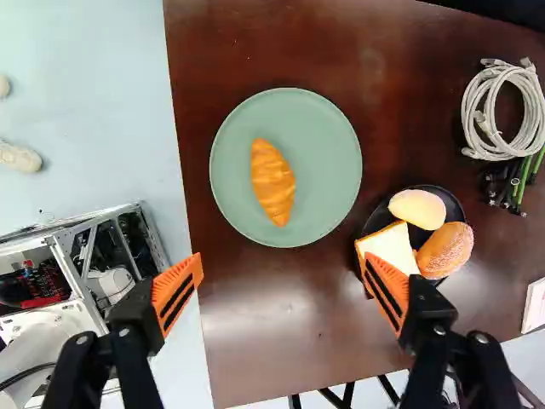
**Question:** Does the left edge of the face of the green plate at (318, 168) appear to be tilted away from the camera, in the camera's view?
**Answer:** no

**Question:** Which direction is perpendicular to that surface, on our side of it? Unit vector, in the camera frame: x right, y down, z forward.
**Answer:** x=0.11, y=0.18, z=-0.98

